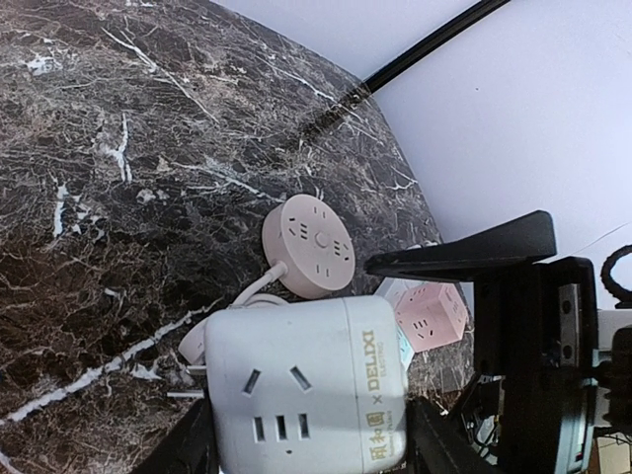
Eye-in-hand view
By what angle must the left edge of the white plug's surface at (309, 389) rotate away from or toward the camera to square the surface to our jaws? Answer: 0°
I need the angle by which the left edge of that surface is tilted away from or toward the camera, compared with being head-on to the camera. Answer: 1° away from the camera
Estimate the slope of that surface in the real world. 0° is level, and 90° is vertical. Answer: 48°
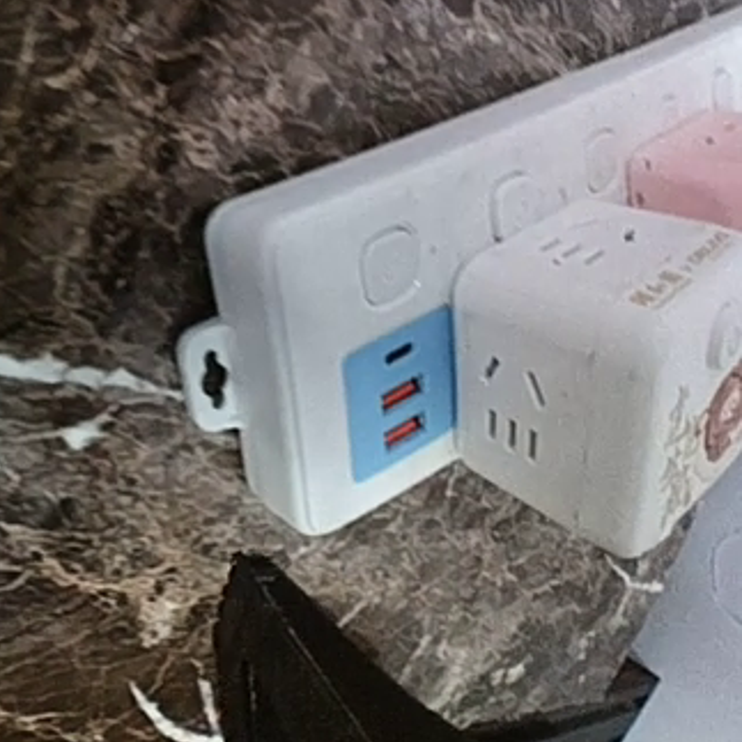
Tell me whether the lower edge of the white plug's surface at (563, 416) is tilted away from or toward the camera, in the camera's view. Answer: away from the camera
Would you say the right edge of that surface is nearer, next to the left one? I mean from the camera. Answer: yes
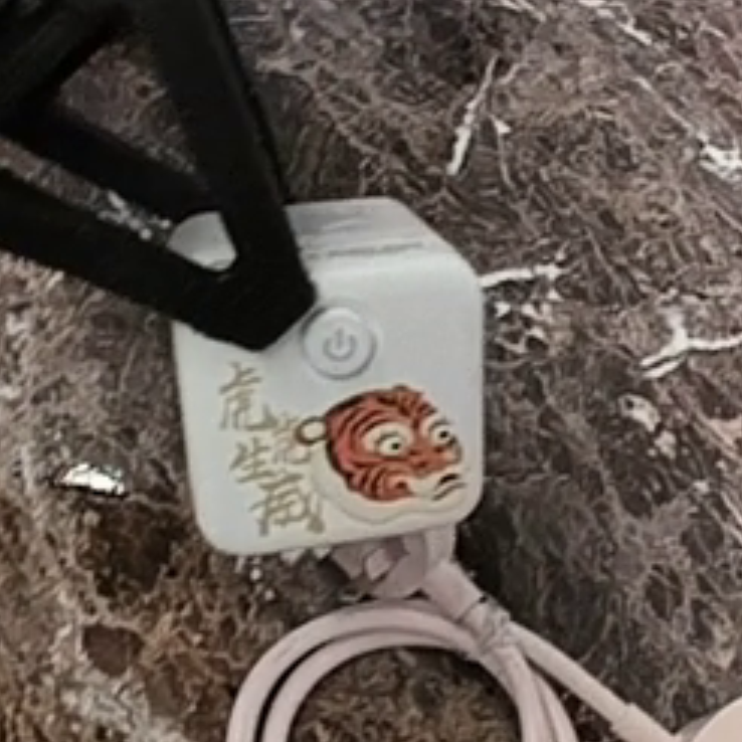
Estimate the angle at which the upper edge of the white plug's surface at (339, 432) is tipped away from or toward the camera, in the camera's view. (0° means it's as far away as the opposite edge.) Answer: 26° toward the camera
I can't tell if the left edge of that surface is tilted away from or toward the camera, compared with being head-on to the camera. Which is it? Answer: toward the camera
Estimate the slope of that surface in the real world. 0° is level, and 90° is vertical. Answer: 55°
